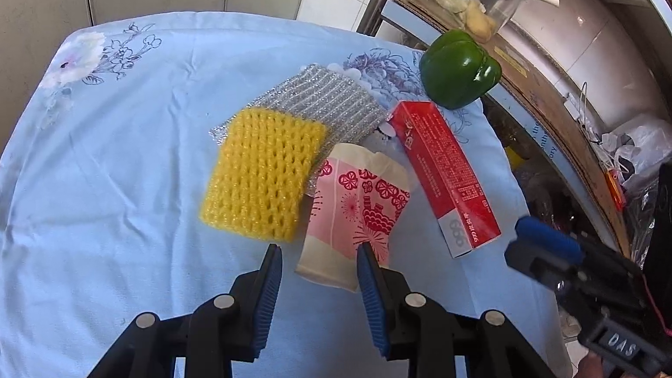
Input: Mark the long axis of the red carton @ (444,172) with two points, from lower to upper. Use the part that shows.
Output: (477,247) and (403,100)
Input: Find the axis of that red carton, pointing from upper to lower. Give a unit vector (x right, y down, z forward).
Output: x=0.30, y=0.87, z=-0.40
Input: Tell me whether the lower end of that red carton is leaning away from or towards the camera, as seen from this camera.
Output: Towards
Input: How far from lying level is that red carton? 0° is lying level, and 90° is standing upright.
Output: 1°
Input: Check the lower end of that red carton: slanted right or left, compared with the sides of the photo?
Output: Right
